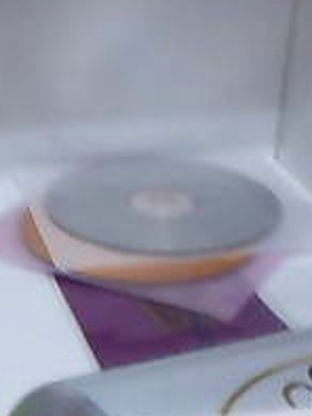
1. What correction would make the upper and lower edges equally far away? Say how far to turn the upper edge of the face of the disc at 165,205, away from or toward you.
turn it 67 degrees toward me
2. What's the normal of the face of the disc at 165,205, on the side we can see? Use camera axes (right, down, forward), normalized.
(0.06, -0.92, -0.39)
